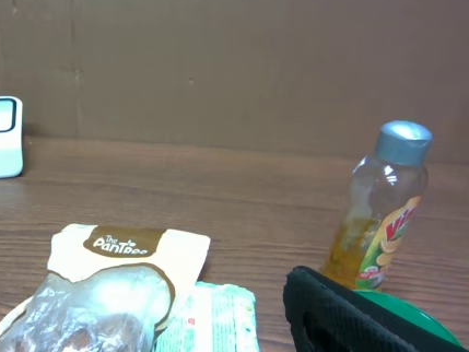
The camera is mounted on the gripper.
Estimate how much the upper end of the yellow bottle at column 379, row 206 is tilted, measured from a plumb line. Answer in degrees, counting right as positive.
-2
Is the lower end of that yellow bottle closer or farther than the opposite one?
Farther.
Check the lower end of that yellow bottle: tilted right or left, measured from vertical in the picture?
Left.
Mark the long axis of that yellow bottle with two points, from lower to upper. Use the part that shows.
column 351, row 288 and column 409, row 121
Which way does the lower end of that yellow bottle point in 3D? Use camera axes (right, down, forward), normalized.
[-0.18, 0.92, 0.34]
